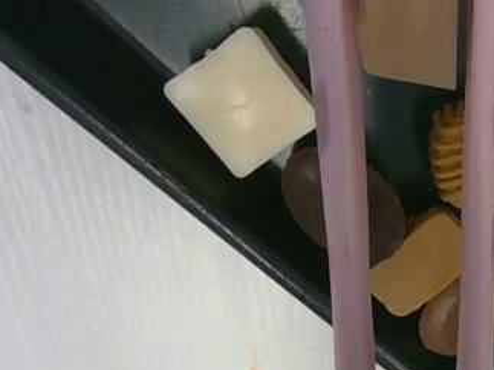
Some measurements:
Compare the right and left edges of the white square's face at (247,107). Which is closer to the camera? The right edge.
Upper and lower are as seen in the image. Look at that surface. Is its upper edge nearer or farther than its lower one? Nearer.
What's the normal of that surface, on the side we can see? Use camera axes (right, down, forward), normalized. (-0.16, 0.38, -0.91)
